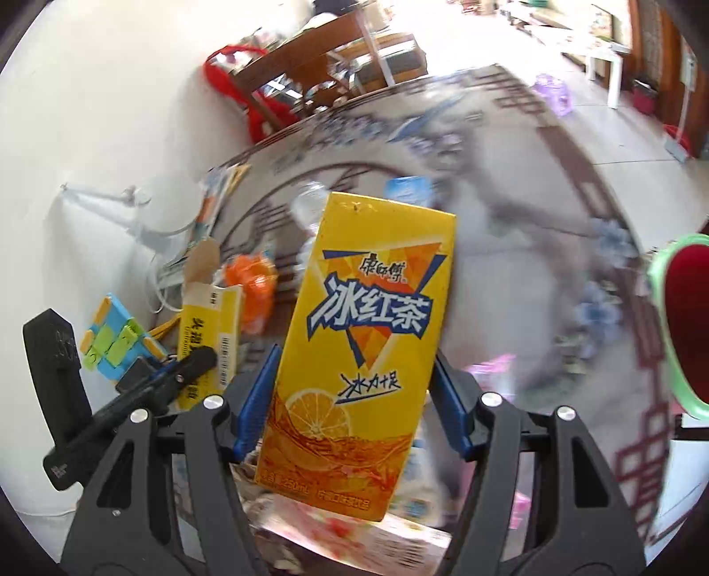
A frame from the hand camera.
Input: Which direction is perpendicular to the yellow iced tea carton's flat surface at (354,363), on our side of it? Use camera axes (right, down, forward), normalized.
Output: [-0.10, -0.22, -0.97]
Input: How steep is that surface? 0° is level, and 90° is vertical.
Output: 22 deg
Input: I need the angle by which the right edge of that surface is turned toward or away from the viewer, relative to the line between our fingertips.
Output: toward the viewer by 7 deg
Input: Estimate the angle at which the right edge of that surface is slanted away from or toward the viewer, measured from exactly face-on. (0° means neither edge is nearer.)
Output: toward the viewer by 6 deg
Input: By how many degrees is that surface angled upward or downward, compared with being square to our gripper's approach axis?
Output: upward by 30 deg
